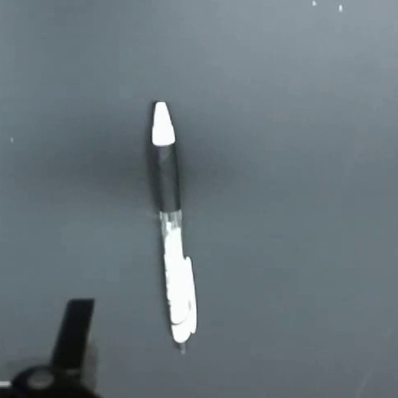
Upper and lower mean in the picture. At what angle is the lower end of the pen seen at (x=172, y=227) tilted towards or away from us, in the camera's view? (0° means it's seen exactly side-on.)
away from us by 22°
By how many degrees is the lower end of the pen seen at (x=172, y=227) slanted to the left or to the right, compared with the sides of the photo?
to the right by 6°
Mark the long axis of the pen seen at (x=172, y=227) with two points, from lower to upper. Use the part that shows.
(x=186, y=351) and (x=158, y=101)
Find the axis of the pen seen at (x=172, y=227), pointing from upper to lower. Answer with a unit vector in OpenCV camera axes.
x=0.09, y=0.95, z=0.31
